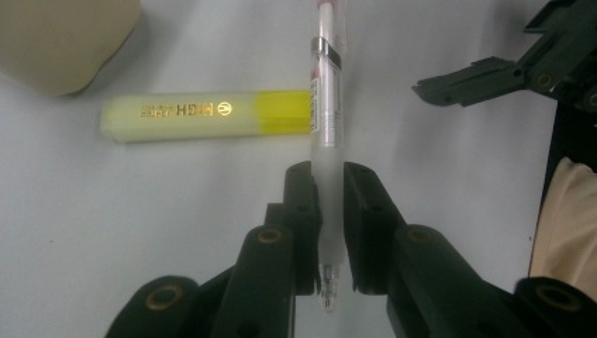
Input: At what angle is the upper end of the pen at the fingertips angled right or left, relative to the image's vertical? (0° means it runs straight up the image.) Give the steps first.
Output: Ends: upper (322,0); lower (333,312)
Result: Left by 2°.
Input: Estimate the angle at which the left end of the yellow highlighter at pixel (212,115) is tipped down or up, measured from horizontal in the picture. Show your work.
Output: Ends: left (99,117); right (309,113)
Result: Down by 1°.
